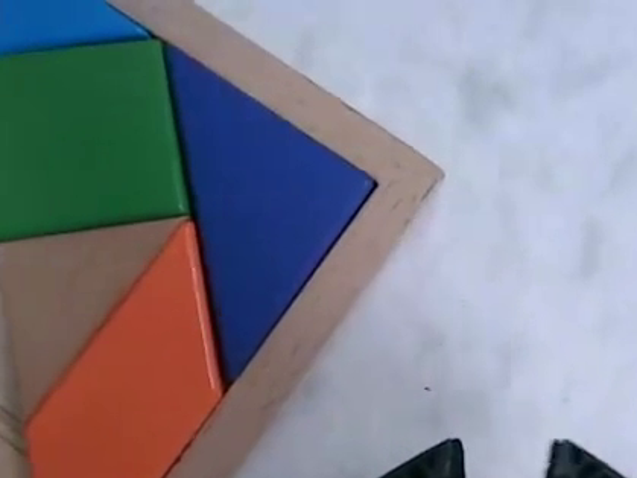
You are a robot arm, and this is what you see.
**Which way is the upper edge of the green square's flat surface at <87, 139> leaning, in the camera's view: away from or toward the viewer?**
away

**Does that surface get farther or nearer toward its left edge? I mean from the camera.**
farther

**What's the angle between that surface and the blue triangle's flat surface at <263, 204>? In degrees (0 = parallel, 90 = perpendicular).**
0°

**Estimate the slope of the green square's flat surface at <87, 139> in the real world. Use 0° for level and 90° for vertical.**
3°

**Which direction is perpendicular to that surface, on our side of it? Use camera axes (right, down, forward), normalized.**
x=-0.11, y=-0.20, z=-0.97

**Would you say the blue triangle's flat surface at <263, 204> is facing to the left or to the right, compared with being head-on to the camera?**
left

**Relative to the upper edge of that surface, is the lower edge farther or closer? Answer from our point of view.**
closer

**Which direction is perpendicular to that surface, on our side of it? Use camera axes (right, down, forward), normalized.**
x=-0.11, y=-0.20, z=-0.97

